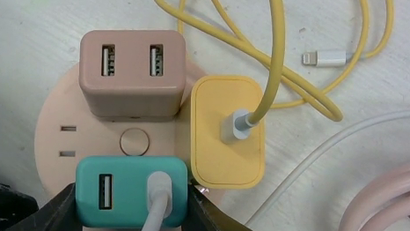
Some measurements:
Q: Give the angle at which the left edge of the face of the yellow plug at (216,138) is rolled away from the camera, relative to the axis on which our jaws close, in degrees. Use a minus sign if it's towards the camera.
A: 3
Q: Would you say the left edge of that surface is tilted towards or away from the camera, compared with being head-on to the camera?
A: towards
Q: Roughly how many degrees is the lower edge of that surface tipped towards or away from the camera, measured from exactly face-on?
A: towards by 6°
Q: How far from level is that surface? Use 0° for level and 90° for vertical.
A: 5°
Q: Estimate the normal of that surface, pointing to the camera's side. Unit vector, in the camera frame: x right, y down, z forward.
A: x=0.14, y=-0.17, z=-0.97
